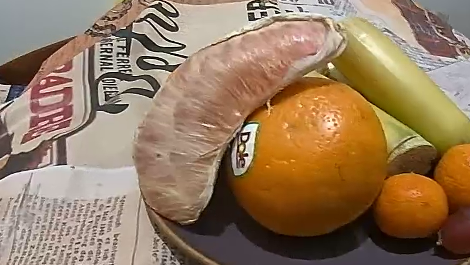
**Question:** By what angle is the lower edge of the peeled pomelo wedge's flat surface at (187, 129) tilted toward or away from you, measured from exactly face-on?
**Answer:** 3 degrees toward me.

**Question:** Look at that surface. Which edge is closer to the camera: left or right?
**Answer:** The right edge.

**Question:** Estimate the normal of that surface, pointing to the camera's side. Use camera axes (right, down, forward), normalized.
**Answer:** (-0.26, -0.05, -0.96)

